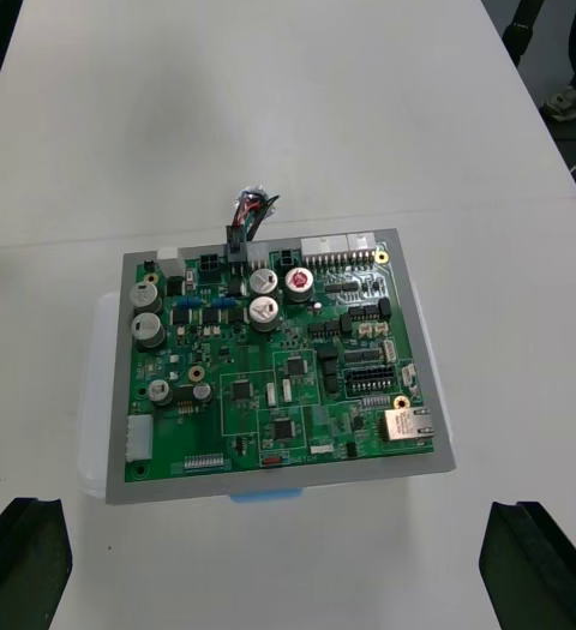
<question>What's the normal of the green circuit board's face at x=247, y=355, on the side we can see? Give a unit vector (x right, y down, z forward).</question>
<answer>[-0.03, -0.40, -0.92]</answer>
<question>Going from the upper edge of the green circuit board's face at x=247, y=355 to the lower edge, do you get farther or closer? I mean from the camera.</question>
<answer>Closer.</answer>
